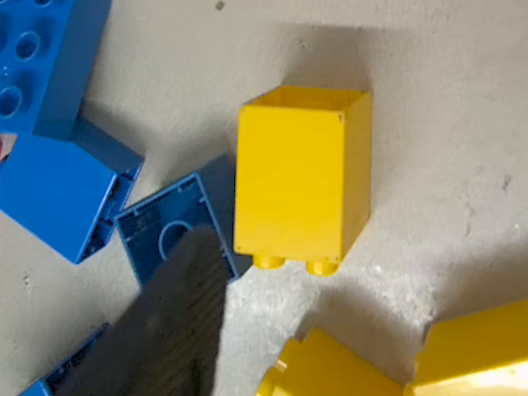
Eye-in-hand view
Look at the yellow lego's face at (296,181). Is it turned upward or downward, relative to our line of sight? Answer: downward
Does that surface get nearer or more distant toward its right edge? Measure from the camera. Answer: nearer
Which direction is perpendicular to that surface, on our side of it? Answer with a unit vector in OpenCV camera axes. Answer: x=-0.37, y=0.30, z=-0.88
